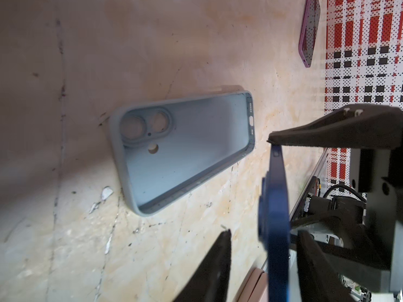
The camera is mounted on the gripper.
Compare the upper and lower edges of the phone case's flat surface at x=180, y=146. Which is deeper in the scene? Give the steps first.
Normal (right, down, forward): x=0.66, y=0.13, z=-0.74
Result: lower
